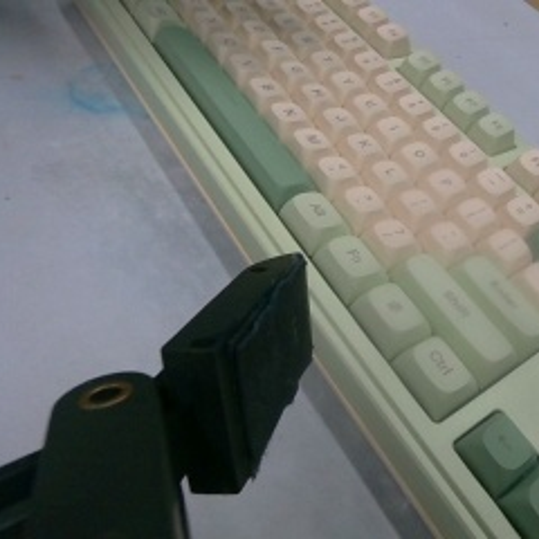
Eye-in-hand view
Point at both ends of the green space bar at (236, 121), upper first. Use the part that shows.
(163, 28) and (297, 200)

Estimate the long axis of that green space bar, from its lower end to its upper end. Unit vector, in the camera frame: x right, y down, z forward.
(-0.45, -0.70, 0.56)

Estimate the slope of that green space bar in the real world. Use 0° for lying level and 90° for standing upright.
0°

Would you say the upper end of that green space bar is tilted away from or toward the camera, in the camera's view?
away from the camera

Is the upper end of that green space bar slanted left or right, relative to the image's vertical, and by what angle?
left by 38°

